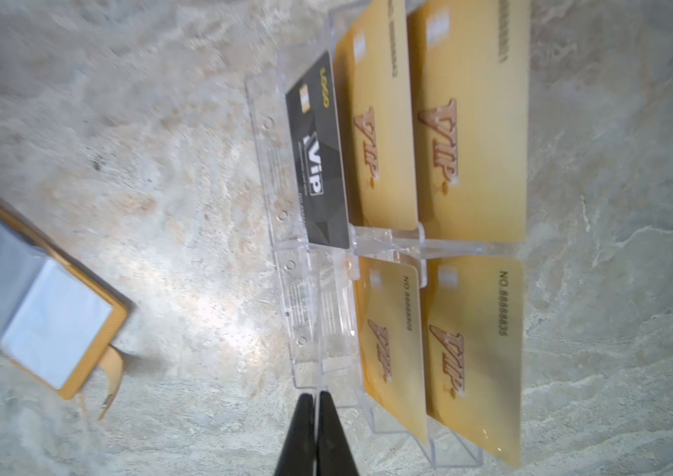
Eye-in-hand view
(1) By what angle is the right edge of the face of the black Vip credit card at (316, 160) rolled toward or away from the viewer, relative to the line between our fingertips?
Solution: toward by 54°
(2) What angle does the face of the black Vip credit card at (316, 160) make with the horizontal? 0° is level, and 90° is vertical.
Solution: 54°
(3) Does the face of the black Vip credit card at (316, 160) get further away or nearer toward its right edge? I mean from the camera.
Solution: nearer
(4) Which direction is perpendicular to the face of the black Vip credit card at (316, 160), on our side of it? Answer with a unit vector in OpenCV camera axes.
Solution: (-0.76, 0.18, -0.63)
